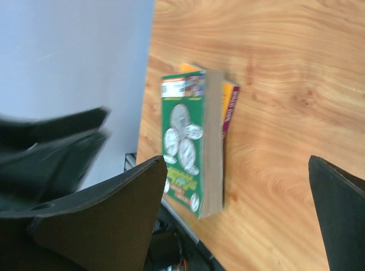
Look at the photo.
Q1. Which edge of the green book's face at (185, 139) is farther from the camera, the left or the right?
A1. The left edge.

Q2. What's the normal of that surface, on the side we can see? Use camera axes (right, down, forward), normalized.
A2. [-0.87, 0.05, -0.49]

